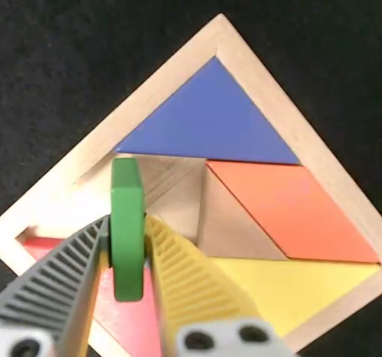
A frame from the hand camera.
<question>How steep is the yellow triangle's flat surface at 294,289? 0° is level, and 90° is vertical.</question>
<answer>1 degree</answer>
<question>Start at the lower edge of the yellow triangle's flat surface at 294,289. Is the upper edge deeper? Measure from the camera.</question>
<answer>no</answer>
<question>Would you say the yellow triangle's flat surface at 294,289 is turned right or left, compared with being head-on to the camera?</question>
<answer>right</answer>
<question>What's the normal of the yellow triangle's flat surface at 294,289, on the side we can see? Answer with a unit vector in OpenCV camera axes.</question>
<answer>x=0.12, y=0.26, z=-0.96</answer>
